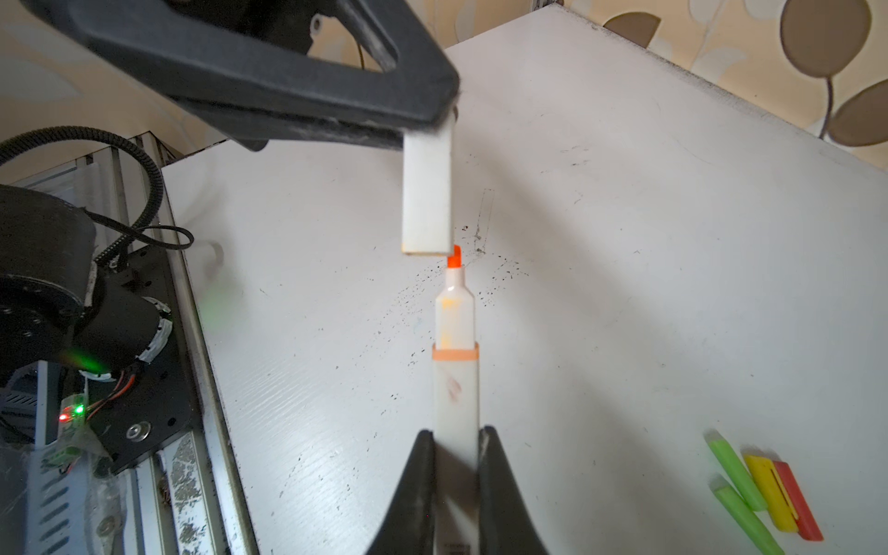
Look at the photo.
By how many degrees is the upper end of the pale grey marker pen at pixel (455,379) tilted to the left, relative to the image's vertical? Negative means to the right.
0
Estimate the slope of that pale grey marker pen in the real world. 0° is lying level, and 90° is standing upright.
24°
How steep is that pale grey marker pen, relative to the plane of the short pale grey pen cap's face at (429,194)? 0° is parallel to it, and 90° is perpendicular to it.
6°
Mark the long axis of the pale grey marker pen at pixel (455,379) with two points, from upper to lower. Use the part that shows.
(454,244) and (456,554)
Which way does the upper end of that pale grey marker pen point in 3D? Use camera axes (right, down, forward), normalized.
[0.00, -0.99, 0.11]
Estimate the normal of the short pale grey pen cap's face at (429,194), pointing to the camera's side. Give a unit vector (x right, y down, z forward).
[-0.09, -0.01, -1.00]
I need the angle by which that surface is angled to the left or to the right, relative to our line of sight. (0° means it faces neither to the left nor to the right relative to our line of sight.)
to the left by 8°
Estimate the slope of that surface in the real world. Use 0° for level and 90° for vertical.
29°
